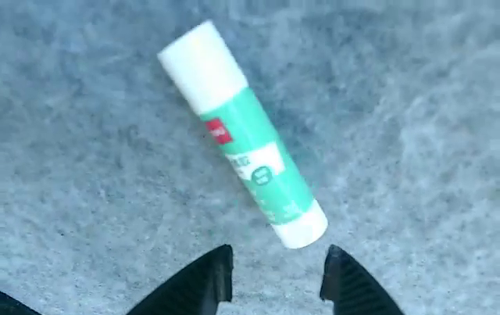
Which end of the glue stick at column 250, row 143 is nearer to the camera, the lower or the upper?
Upper.
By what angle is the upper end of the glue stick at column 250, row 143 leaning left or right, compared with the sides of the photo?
33 deg left.
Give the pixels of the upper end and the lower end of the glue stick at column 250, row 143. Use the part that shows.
column 181, row 36 and column 313, row 241
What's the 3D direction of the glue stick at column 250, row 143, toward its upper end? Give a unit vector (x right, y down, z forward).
[-0.52, -0.79, -0.33]
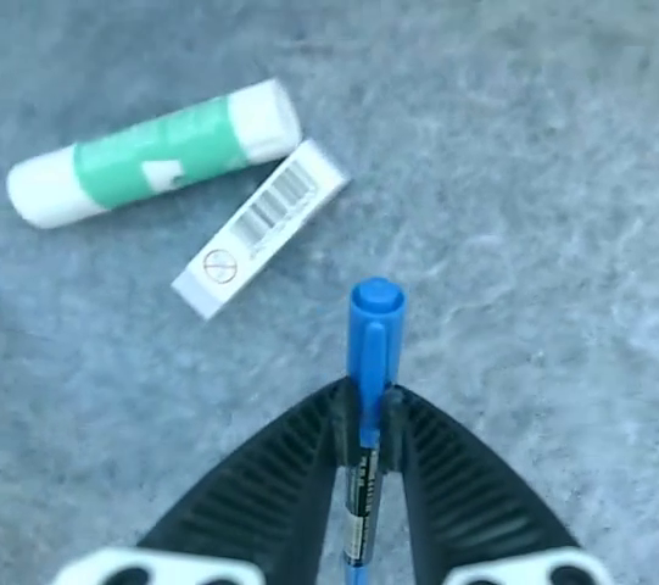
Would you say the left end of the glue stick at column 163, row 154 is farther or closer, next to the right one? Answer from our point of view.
Farther.
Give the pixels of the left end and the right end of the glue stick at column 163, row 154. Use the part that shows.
column 14, row 207 and column 294, row 109
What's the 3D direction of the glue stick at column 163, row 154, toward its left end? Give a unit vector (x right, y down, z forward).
[-0.92, 0.28, 0.27]
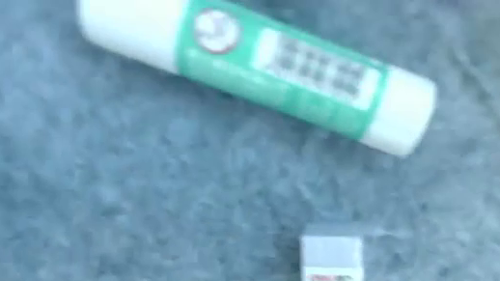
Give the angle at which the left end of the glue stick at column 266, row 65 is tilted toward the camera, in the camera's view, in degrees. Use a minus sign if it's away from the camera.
-6
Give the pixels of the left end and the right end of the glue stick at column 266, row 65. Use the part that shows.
column 76, row 4 and column 431, row 118
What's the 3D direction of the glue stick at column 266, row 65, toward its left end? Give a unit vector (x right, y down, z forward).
[-0.96, -0.28, 0.08]
